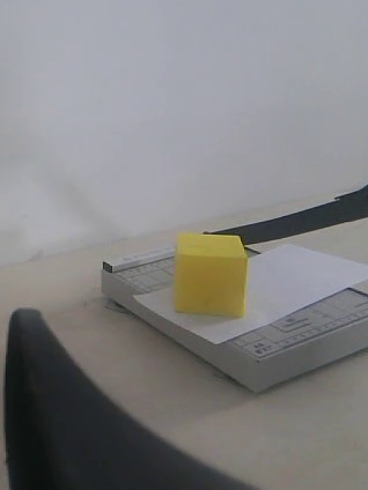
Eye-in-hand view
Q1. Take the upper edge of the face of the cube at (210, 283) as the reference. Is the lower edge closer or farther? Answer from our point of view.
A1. farther

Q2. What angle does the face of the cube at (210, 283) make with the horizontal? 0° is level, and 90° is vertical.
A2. 89 deg

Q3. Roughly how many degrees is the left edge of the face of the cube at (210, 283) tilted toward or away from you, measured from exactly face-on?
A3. away by 4 deg

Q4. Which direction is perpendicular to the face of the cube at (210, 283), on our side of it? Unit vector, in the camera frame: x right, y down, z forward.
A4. (-0.09, 0.37, -0.92)

